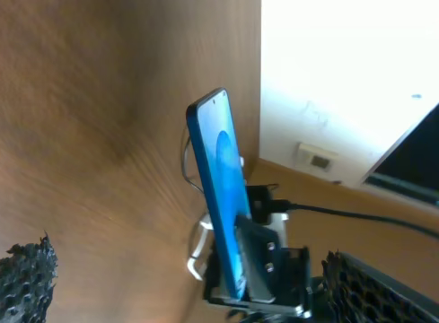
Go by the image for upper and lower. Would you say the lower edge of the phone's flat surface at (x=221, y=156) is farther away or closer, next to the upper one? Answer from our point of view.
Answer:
Closer.
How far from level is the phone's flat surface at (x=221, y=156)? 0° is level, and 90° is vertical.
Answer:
24 degrees.
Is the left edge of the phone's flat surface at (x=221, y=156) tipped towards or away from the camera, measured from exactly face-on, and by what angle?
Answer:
Towards by 69 degrees.
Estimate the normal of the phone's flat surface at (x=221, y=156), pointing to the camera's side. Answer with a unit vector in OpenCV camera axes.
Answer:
(0.93, -0.07, -0.36)
